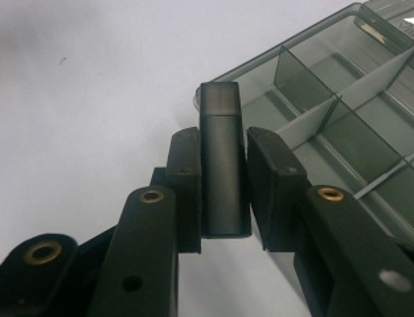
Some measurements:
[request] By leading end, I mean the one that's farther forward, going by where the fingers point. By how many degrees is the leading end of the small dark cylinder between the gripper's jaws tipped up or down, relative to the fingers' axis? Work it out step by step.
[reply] Ends: upper column 215, row 81; lower column 229, row 237
Axis, lower to upper (right, down, forward): [-0.06, -0.93, 0.37]
Fingers: [-0.02, -0.31, 0.95]
Result: up by 50 deg
